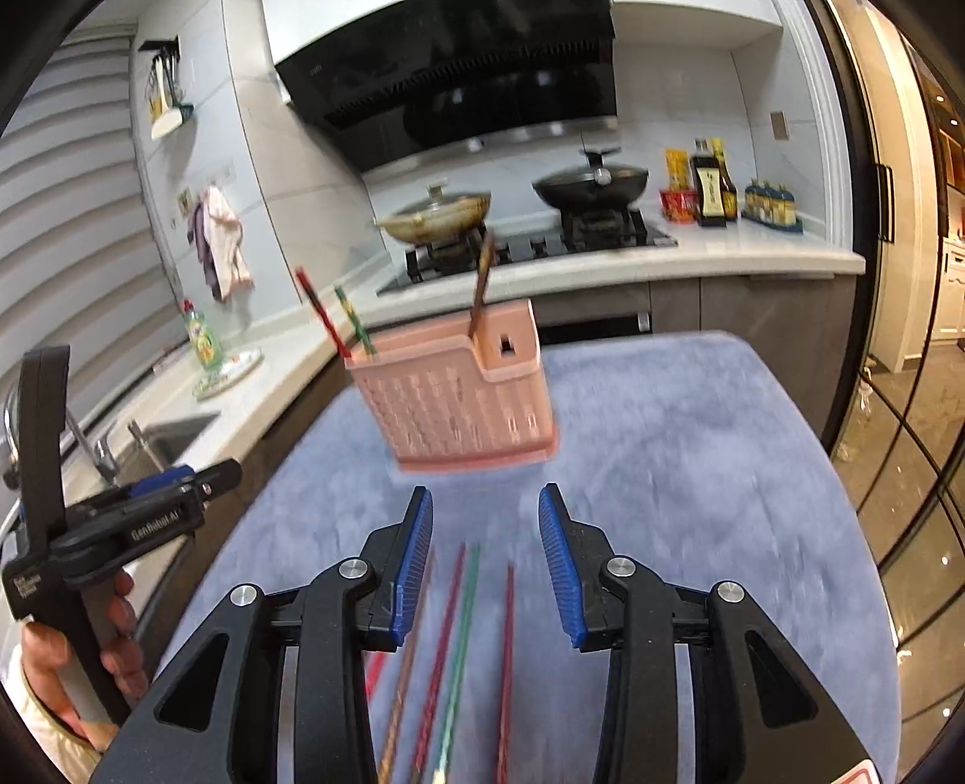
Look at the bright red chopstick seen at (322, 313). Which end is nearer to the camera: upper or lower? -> Upper.
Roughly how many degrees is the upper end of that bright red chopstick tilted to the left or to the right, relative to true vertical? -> Left by 6°.
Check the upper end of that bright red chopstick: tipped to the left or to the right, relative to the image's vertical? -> Left.
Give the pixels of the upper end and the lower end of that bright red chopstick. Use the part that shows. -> (297, 268) and (348, 358)
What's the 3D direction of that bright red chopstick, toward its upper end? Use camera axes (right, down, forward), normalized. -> x=-0.35, y=-0.77, z=-0.54
